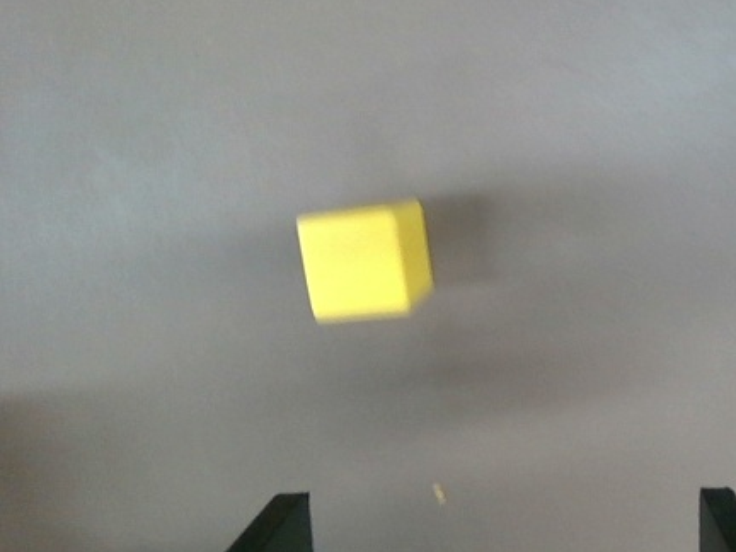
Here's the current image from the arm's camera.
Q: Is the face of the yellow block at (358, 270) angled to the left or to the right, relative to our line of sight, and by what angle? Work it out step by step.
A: Normal (right, down, forward): (-0.26, 0.28, -0.92)
Result: 16 degrees left
